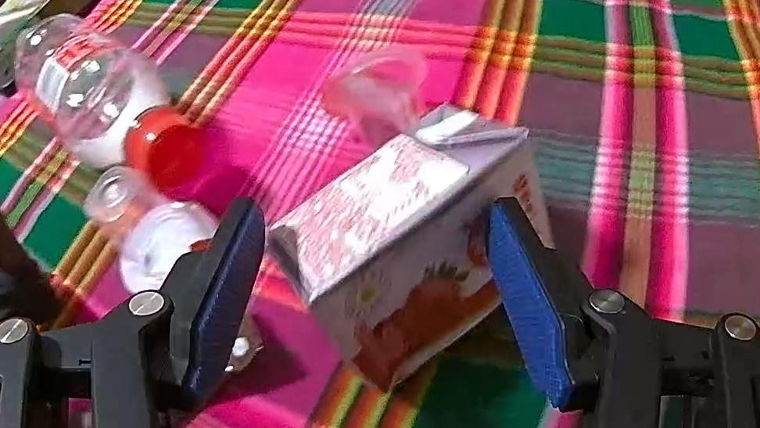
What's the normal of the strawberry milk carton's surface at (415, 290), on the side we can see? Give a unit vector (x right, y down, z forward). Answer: x=0.46, y=0.43, z=-0.78
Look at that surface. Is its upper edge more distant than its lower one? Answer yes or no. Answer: No
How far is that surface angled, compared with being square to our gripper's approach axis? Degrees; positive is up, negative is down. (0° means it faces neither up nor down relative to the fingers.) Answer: 1
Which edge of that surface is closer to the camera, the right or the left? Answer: The left edge
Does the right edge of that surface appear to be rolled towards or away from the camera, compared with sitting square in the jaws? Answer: Away from the camera
